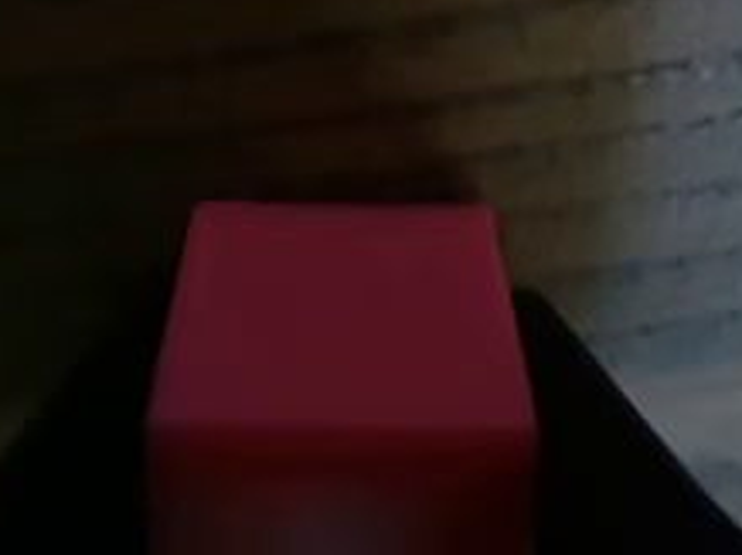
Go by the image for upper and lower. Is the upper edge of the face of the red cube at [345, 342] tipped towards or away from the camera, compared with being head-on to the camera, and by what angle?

Away by 47 degrees

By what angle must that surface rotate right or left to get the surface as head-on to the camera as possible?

Turn it left by 4 degrees

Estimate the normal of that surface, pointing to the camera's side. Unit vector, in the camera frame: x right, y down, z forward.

[0.05, -0.77, -0.64]

